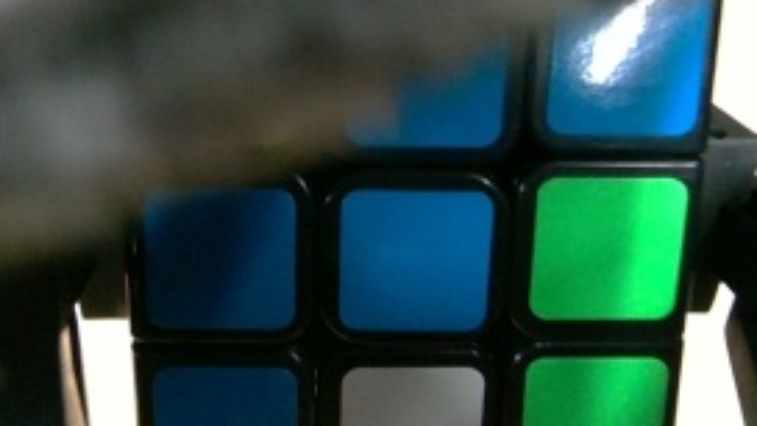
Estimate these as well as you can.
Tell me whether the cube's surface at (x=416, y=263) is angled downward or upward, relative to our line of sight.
down
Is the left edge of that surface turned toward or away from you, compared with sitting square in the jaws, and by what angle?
away by 1°
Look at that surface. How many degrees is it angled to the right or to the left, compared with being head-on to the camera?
right by 7°
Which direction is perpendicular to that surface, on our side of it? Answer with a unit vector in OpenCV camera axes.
x=0.05, y=0.35, z=-0.94
